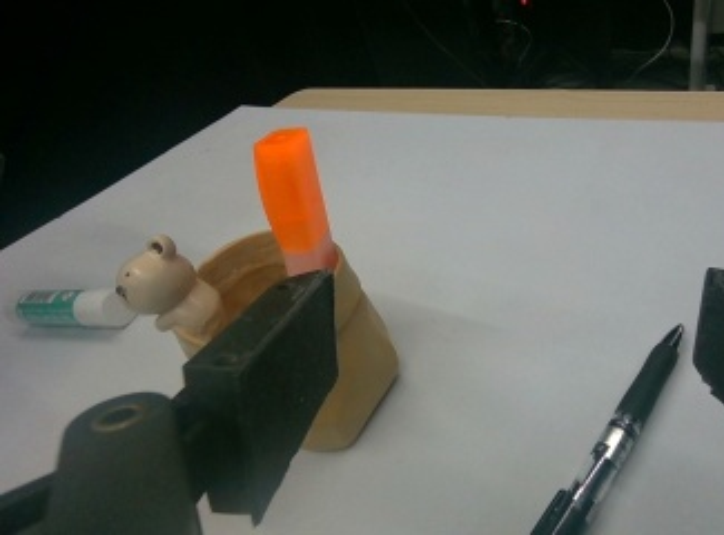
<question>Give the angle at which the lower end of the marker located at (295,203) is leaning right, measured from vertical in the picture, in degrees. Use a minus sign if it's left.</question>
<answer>15</answer>
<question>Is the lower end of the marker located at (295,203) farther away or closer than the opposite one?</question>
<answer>Farther away</answer>
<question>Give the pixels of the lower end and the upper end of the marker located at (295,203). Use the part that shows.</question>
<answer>(314,273) and (276,130)</answer>
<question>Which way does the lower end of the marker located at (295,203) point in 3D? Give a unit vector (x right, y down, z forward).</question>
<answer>x=0.19, y=0.89, z=0.41</answer>
